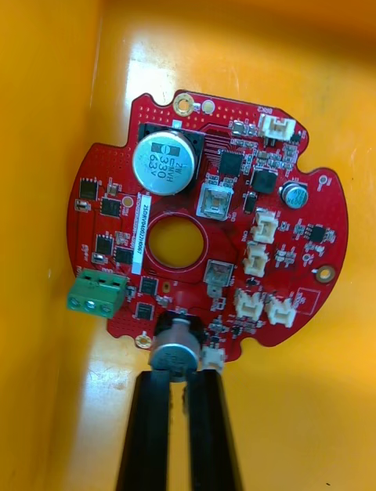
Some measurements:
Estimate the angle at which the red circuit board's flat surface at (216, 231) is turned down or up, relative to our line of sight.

down by 12°

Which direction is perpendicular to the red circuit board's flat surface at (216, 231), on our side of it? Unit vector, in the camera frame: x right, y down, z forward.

[0.04, 0.25, -0.97]

